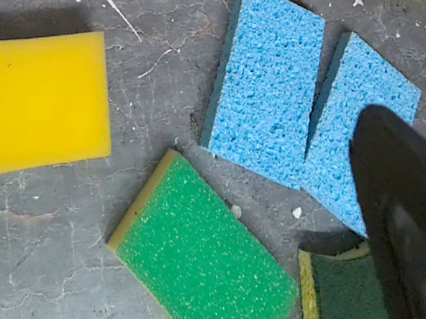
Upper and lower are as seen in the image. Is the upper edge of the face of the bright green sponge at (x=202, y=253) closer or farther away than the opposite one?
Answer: closer
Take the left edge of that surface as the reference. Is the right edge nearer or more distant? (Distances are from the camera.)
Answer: more distant
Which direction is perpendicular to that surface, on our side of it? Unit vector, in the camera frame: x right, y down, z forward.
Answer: x=0.46, y=0.09, z=-0.88
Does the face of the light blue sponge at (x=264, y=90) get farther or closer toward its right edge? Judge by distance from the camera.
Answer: farther
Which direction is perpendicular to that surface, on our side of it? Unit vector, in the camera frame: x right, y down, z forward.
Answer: x=0.46, y=0.12, z=-0.88
